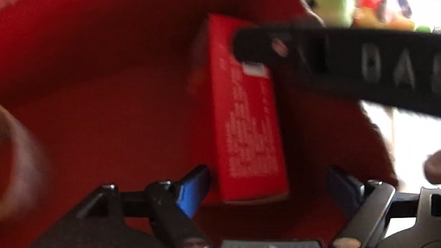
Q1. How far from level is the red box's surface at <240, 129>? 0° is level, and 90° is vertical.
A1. 5 degrees

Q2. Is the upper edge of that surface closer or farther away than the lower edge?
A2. farther away

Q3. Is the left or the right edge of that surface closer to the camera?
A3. the left edge

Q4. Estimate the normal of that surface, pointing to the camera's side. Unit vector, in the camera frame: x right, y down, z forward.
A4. [0.33, -0.27, -0.90]

